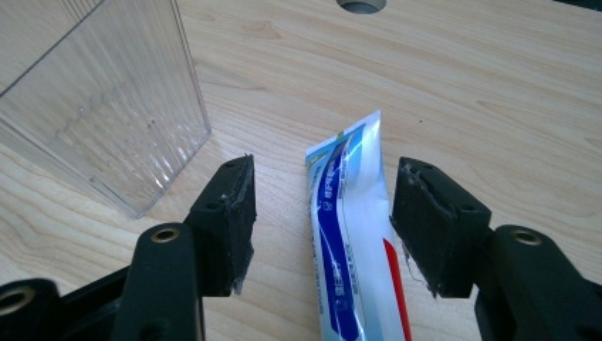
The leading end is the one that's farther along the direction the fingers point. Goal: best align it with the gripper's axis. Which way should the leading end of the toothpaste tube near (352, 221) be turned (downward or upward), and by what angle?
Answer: turn it downward by 39 degrees
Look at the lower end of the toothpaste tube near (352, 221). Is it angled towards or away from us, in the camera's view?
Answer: towards us
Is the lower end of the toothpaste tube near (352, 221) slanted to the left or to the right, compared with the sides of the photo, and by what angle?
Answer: to the right by 7 degrees
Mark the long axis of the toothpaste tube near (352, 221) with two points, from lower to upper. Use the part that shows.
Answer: (366, 340) and (339, 116)
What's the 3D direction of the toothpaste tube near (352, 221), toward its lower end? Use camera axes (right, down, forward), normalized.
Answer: x=0.02, y=0.84, z=-0.55
